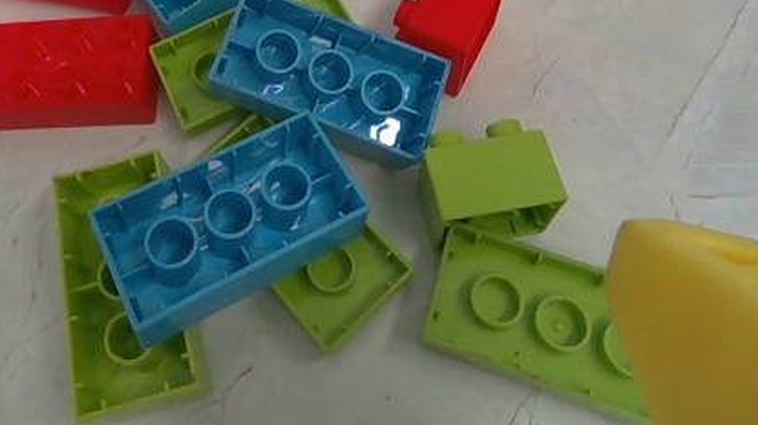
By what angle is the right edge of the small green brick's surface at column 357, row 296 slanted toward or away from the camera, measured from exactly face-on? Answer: 5 degrees away
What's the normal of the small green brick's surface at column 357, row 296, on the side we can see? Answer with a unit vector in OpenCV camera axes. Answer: x=0.12, y=-0.17, z=-0.98
